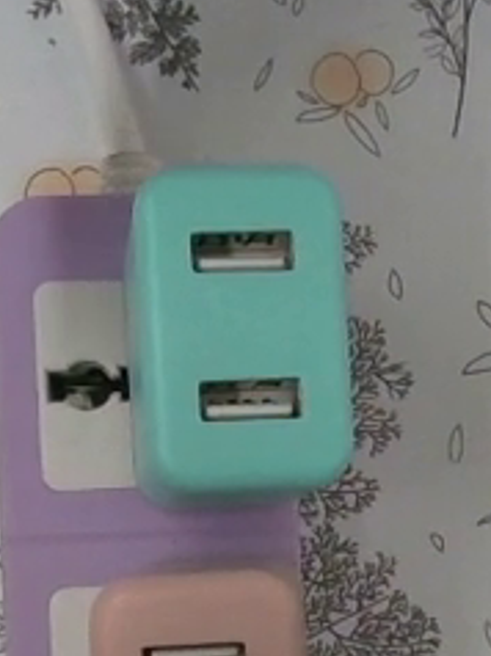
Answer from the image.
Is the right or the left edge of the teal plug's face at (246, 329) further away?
The right edge

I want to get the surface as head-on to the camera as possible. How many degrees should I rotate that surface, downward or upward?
Turn it 11° downward

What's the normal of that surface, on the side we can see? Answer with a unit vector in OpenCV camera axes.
x=0.15, y=-0.19, z=-0.97

